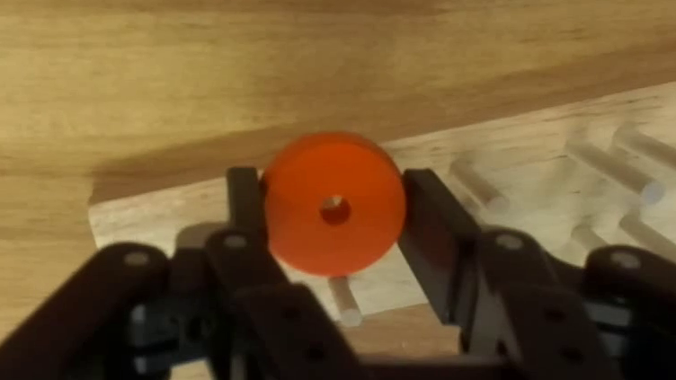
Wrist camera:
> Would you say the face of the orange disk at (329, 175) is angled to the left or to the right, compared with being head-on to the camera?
To the right.
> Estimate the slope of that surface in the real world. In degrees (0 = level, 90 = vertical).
8 degrees.
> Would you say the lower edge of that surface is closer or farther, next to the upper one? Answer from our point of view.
Farther.
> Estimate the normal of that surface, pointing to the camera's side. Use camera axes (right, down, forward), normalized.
x=0.18, y=0.22, z=-0.96
